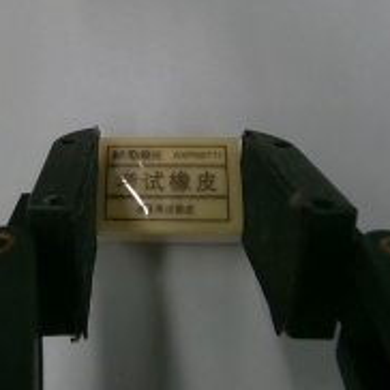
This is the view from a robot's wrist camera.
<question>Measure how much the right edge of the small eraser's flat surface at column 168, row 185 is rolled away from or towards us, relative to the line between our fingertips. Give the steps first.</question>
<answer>Normal (right, down, forward): (0.06, -0.26, -0.96)
Line between the fingertips: (0.99, -0.01, 0.16)
Result: 5° towards.</answer>
